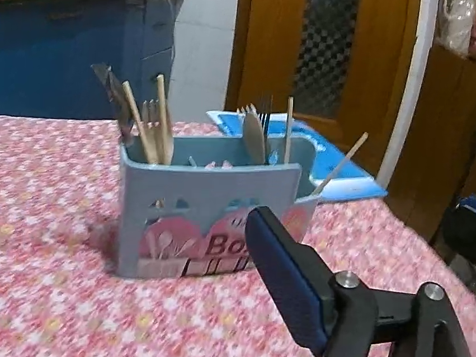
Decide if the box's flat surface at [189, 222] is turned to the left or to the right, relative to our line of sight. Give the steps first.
Normal (right, down, forward): (0.30, 0.49, -0.82)
Result: To the right

